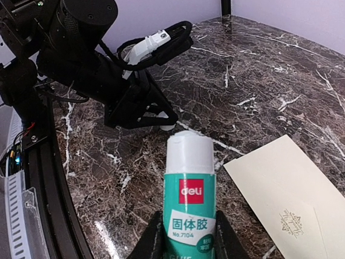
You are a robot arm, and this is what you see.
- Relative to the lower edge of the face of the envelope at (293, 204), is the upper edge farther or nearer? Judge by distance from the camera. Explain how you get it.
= Normal (right, down, forward): [-0.15, -0.69, -0.71]
Result: Farther.
